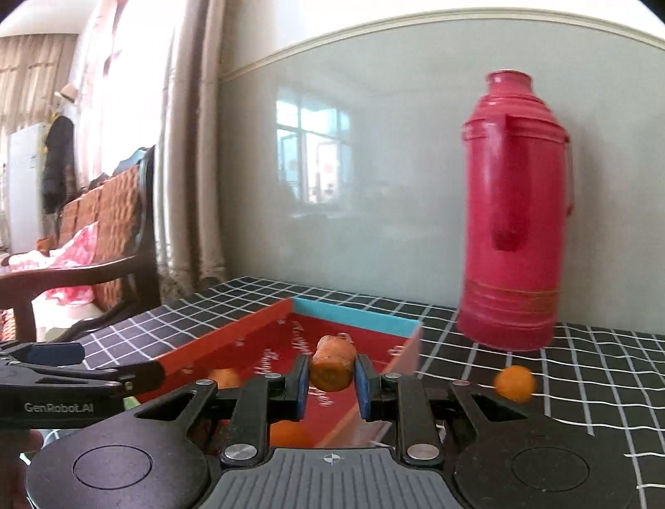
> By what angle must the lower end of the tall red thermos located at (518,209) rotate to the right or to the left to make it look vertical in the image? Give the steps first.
Ends: lower (504,350); upper (506,70)
Result: 0 deg
